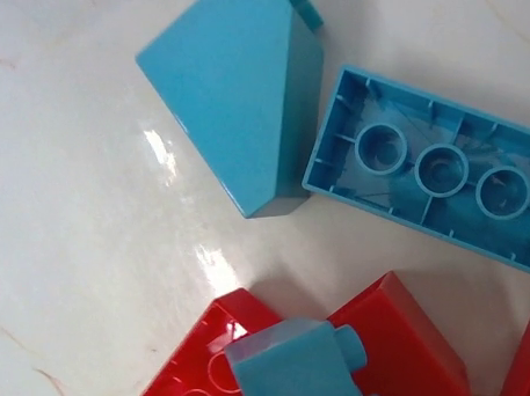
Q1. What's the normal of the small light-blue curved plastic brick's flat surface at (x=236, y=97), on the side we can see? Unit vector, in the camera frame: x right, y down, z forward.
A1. [-0.35, 0.00, -0.94]

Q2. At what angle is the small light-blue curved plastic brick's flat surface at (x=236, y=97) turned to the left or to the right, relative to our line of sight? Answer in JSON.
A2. {"direction": "left", "degrees": 24}

